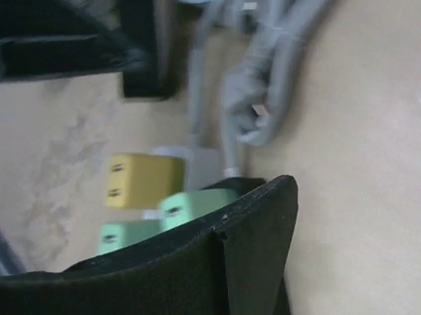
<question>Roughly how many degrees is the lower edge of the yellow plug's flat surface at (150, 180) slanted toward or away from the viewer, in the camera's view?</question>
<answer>Toward the viewer by 8°</answer>
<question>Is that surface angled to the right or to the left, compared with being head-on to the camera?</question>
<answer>To the right</answer>
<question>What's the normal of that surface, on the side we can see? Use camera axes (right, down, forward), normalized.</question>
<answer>x=0.57, y=-0.16, z=-0.80</answer>
